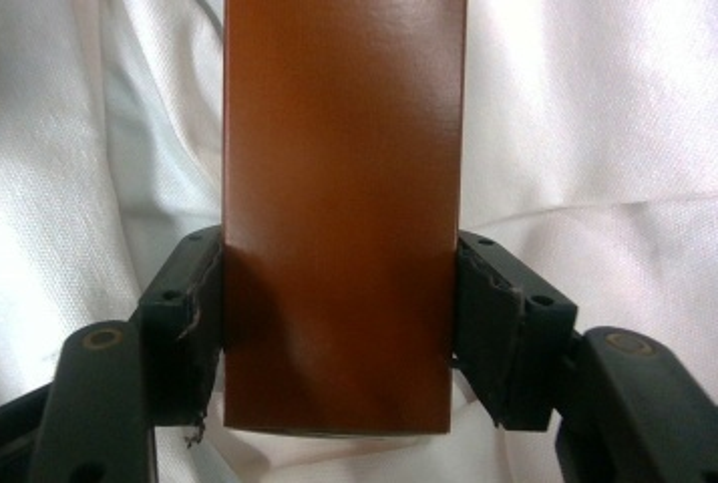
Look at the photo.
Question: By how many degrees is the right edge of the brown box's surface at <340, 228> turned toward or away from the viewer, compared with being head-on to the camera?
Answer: 3° away

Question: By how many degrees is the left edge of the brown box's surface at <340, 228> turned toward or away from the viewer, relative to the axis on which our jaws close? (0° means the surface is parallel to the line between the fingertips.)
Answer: 4° away

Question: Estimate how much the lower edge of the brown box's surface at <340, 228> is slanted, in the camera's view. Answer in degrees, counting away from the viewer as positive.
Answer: 2

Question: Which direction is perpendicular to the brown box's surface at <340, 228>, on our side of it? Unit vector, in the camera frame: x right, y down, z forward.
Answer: x=0.10, y=0.06, z=-0.99

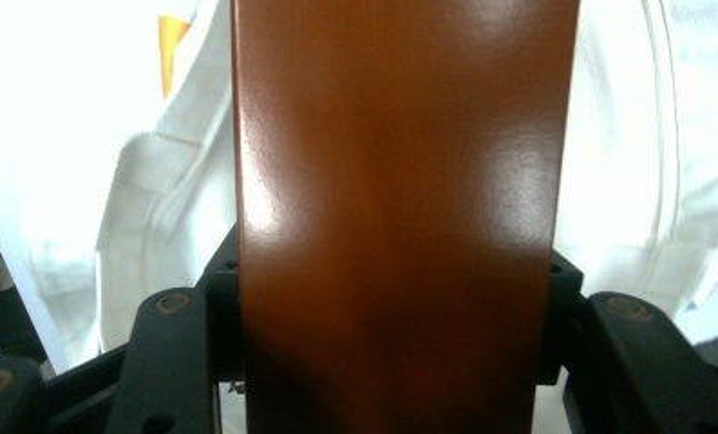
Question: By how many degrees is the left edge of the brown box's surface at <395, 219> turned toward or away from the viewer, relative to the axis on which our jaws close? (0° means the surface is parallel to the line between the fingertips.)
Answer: 2° away

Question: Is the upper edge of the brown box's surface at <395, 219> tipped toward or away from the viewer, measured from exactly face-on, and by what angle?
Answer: 10° toward

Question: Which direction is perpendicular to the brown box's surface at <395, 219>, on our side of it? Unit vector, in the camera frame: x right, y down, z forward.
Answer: x=0.04, y=0.17, z=-0.98

